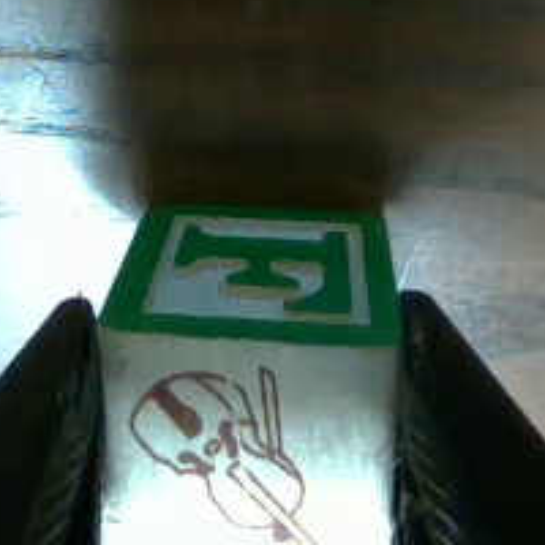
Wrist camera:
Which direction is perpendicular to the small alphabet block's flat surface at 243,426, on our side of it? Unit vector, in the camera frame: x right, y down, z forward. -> x=-0.04, y=0.36, z=-0.93
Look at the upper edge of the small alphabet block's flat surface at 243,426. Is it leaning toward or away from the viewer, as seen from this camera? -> Toward the viewer.
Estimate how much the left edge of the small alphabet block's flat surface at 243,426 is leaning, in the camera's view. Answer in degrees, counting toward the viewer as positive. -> -5
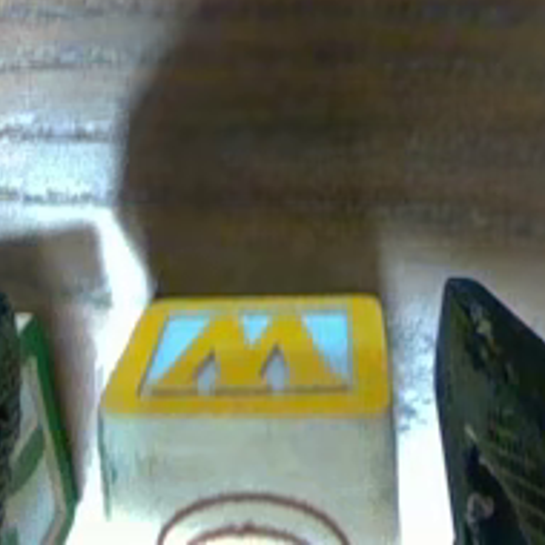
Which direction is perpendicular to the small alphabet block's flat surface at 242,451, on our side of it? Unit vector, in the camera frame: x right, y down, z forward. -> x=-0.04, y=0.26, z=-0.96
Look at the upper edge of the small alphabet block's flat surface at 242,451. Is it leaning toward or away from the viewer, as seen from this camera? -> Toward the viewer.
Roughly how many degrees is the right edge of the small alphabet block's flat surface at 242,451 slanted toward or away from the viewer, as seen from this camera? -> Toward the viewer by 5°.
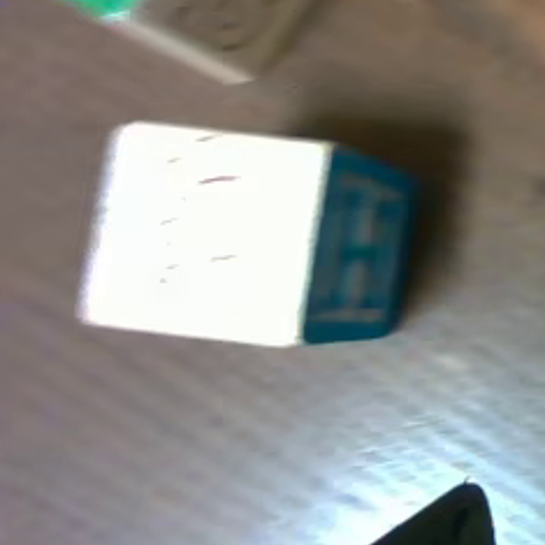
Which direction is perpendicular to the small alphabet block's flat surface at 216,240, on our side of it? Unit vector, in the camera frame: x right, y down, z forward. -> x=-0.51, y=-0.09, z=-0.86
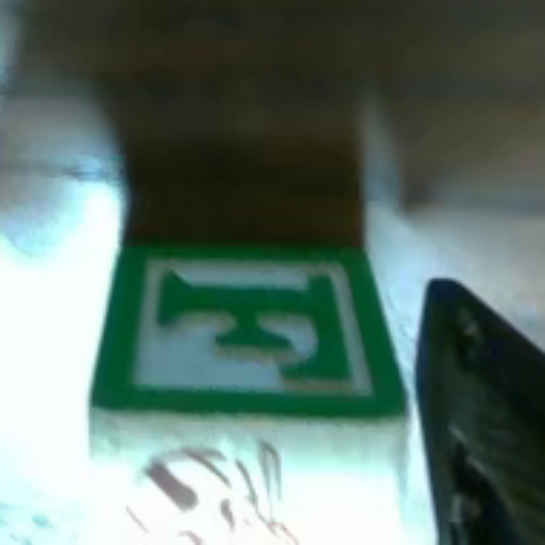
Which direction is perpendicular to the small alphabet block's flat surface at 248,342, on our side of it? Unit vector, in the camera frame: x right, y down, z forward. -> x=0.04, y=-0.84, z=-0.55
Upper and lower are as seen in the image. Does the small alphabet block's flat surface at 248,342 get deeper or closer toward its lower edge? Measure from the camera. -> Closer.
